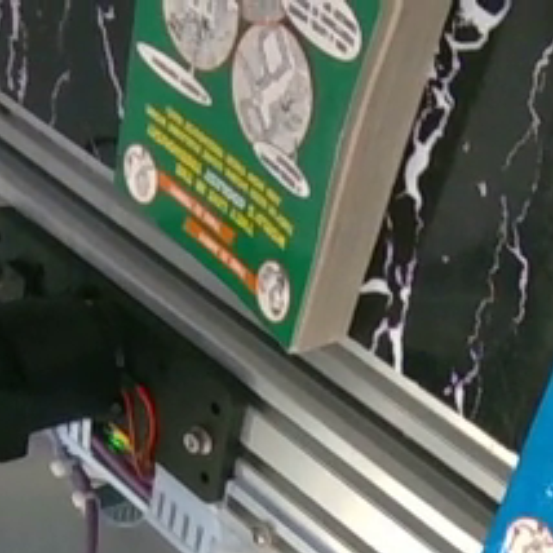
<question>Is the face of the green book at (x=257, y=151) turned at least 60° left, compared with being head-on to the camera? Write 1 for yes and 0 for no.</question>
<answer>0</answer>
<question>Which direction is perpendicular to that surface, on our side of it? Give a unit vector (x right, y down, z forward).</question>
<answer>(-0.76, 0.12, -0.63)</answer>
